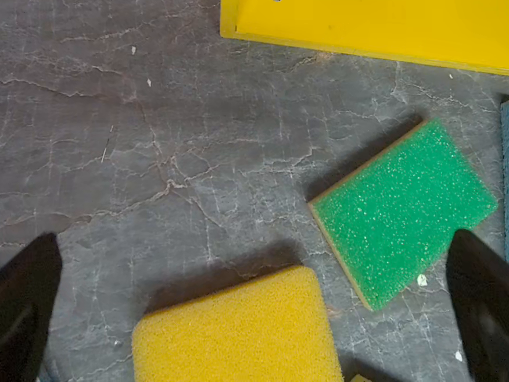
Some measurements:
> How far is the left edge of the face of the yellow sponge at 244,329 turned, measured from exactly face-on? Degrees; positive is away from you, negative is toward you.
-5
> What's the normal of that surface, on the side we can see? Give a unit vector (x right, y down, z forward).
(0.11, -0.11, -0.99)
